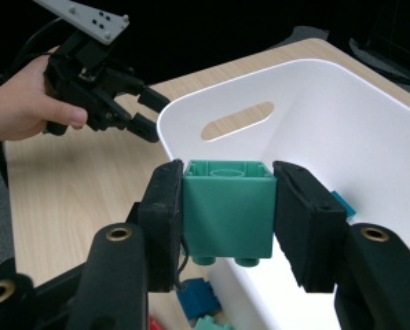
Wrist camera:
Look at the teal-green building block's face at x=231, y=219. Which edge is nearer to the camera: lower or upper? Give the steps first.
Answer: Normal (right, down, forward): x=-0.03, y=0.22, z=-0.98
Result: upper
